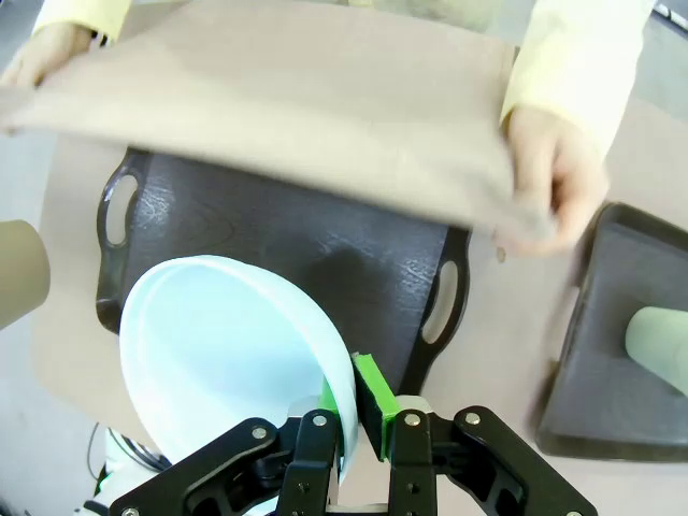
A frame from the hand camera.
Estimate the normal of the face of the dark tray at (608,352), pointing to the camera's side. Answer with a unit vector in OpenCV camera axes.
[-0.11, 0.03, -0.99]
